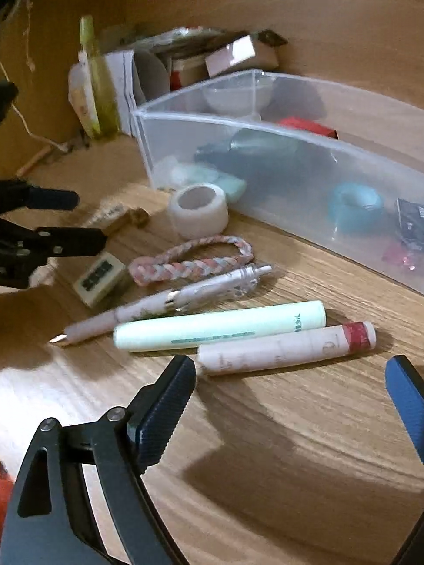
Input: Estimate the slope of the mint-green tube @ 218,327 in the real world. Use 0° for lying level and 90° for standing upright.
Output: 1°
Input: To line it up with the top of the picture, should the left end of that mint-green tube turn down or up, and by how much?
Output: Turn it 8° up
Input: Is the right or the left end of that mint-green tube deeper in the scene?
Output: The left end
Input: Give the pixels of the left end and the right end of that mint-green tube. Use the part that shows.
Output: 113,339 and 324,311
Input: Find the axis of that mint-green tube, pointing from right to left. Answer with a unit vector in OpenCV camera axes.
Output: [-0.98, 0.14, 0.14]
